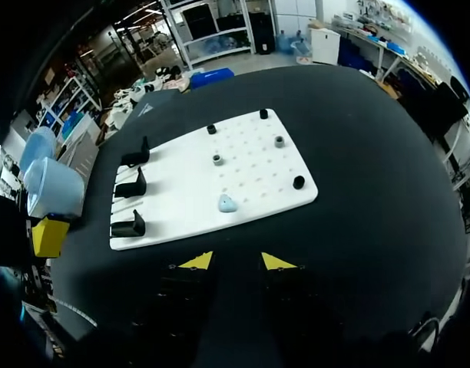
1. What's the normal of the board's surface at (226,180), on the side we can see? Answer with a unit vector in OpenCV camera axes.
[-0.20, -0.45, -0.87]
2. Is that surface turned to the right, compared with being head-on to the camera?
no
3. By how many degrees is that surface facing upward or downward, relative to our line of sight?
upward by 29 deg
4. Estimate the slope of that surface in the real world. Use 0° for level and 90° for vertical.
0 deg
